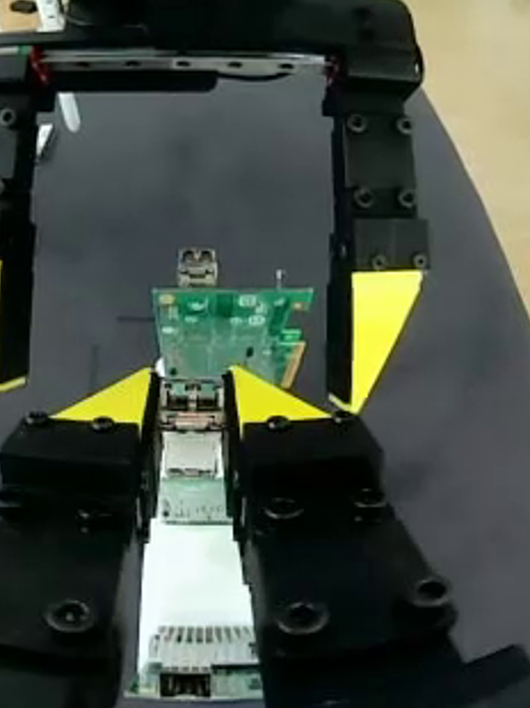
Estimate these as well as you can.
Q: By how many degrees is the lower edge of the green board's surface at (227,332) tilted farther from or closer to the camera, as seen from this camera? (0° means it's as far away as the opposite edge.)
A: 59° farther.
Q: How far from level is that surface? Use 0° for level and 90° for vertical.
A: 87°.
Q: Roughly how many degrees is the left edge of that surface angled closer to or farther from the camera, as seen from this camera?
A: 2° closer.
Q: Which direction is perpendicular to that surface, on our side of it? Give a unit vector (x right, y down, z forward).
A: [0.07, 0.88, -0.48]
